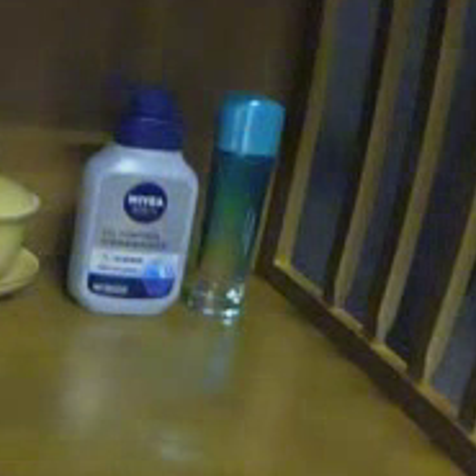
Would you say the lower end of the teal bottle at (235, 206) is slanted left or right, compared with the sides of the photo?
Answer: left
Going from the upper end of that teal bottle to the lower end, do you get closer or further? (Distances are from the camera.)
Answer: further
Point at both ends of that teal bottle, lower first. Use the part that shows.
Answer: (211, 318) and (256, 93)
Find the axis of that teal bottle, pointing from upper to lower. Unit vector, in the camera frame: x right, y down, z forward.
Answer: x=-0.18, y=0.92, z=0.35
